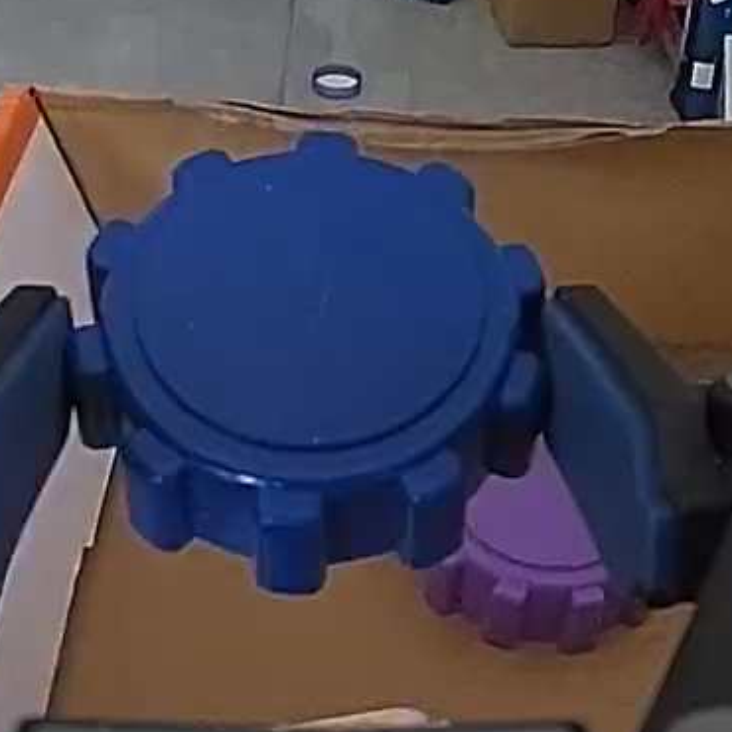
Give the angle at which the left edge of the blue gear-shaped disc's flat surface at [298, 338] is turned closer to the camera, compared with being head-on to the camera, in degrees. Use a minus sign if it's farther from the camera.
-2

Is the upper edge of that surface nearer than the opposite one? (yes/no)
No

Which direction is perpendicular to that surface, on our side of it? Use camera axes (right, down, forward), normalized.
x=0.00, y=-0.61, z=-0.79

